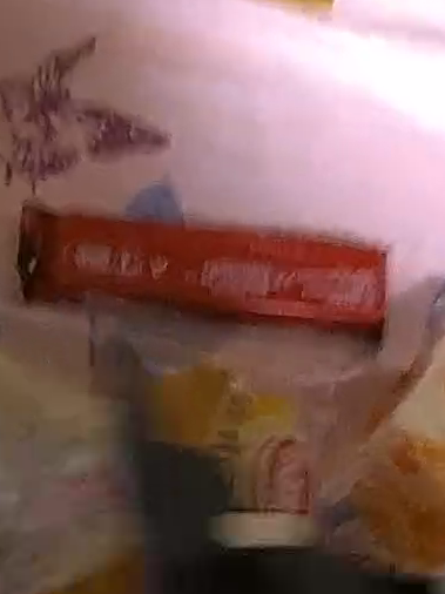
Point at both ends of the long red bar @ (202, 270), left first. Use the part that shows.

(16, 248) and (388, 290)

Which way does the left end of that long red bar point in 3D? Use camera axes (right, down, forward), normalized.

[-0.99, -0.12, -0.09]

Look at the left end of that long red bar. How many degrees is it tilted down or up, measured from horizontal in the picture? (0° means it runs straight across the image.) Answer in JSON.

{"direction": "up", "degrees": 7}

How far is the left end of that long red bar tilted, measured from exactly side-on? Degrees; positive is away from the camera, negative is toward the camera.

-4

